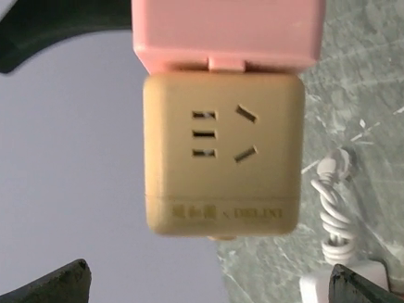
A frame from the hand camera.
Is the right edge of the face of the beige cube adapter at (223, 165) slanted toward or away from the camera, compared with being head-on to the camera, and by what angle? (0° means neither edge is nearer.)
away by 3 degrees

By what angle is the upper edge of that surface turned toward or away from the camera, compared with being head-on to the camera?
toward by 3 degrees

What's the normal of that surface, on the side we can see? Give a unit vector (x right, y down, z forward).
x=0.00, y=0.03, z=-1.00

